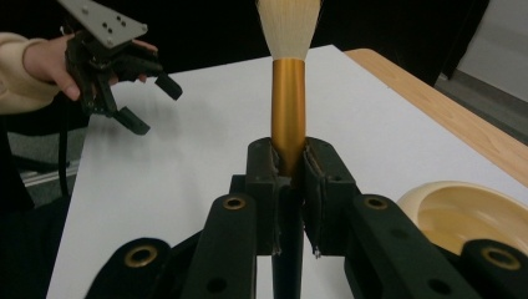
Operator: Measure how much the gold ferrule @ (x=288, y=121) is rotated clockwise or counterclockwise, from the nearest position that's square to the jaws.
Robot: 2 deg CCW
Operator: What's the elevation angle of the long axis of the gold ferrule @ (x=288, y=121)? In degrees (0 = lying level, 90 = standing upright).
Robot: 50 deg
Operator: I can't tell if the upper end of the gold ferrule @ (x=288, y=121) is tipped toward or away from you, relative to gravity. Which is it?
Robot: away
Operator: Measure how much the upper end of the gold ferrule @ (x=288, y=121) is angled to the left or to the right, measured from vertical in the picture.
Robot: 1 deg left
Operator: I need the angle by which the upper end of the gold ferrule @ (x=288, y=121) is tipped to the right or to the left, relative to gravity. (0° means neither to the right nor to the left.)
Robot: 3 deg left
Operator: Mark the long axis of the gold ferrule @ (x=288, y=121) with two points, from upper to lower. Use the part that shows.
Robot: (x=287, y=58) and (x=289, y=181)
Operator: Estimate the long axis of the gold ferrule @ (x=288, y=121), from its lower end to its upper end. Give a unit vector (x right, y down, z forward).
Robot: [-0.02, -1.00, -0.08]
